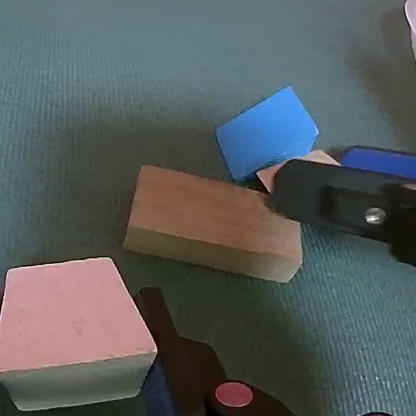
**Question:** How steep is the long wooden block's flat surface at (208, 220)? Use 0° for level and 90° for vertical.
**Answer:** 0°

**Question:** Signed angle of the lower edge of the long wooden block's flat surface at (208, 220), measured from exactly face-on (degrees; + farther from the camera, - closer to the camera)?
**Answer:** -39

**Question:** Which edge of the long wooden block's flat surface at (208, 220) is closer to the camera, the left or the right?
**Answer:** the left edge

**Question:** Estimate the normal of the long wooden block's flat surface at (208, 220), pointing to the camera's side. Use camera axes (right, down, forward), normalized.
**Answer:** [0.28, -0.62, -0.73]

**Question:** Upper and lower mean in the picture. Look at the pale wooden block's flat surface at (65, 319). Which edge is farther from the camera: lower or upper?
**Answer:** the upper edge

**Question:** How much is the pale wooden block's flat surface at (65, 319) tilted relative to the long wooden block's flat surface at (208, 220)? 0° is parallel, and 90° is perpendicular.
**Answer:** 31°

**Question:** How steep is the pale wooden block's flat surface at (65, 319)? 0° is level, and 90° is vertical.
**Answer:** 31°

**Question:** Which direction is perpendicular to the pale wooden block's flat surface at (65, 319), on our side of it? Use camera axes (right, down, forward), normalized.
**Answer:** [0.02, -0.93, -0.37]

